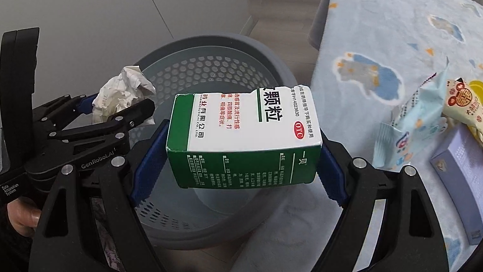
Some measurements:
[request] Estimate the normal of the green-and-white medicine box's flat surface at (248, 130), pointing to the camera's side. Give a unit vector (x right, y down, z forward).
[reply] [-0.06, -0.42, -0.91]
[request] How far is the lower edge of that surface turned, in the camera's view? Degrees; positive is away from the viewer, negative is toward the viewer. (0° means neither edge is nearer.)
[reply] -26
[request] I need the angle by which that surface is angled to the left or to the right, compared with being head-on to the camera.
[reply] left by 2°
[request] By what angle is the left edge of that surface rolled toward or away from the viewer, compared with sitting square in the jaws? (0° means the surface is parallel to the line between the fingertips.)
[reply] away by 4°
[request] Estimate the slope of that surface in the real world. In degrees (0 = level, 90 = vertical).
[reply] 10°
